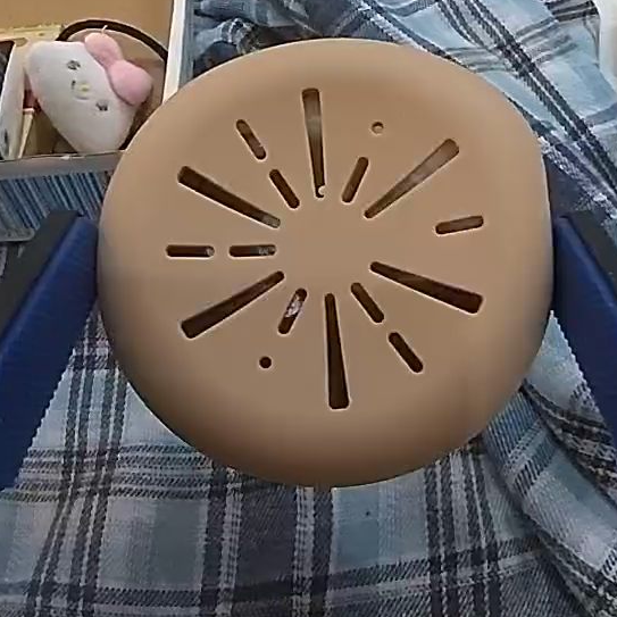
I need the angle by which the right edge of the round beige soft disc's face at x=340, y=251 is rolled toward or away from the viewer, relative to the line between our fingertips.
toward by 4 degrees

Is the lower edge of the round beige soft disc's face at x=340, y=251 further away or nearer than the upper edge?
nearer

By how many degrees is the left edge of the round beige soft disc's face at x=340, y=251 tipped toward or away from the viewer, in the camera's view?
away by 2 degrees

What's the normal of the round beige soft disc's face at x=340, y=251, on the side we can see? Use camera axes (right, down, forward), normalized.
x=-0.08, y=-0.16, z=-0.98

